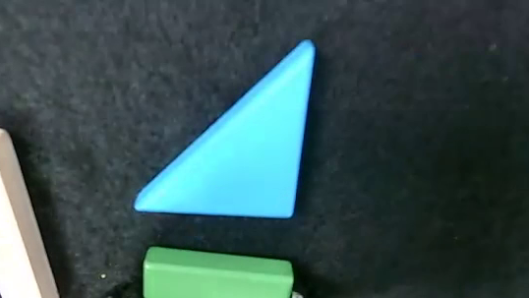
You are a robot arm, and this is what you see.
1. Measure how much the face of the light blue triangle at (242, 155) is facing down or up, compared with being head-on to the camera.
25° down
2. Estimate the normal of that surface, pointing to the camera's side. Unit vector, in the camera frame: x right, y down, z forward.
[0.02, 0.40, -0.91]
